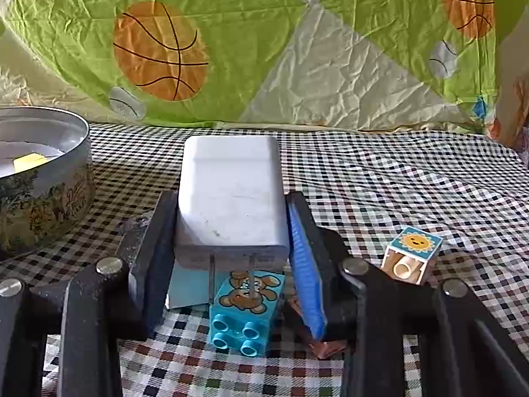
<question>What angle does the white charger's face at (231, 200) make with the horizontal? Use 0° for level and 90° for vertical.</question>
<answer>32 deg</answer>
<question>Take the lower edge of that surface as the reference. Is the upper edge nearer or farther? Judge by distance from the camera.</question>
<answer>farther</answer>
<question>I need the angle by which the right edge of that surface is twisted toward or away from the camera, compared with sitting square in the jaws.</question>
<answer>toward by 1 deg</answer>
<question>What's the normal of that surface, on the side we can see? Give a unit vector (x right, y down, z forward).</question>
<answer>(0.07, -0.51, -0.86)</answer>
